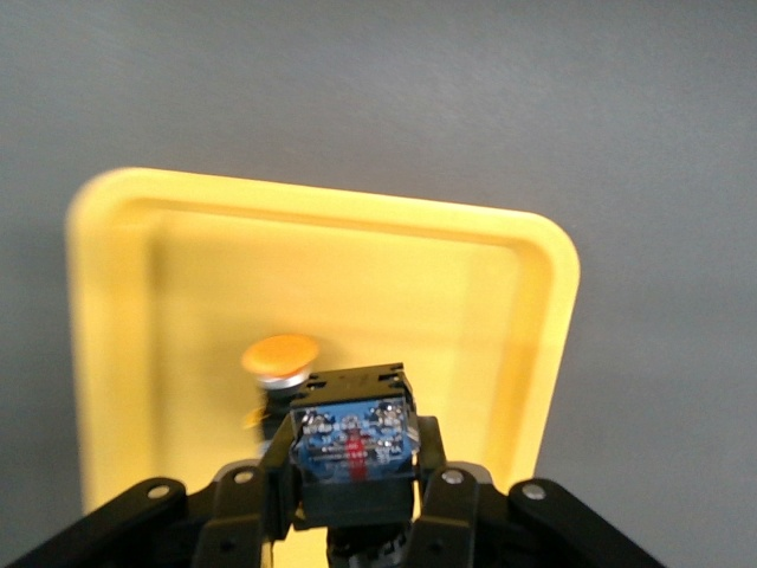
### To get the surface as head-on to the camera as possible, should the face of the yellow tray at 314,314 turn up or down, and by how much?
turn it 19° up

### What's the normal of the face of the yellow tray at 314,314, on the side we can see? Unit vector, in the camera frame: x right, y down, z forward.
[0.05, 0.27, -0.96]

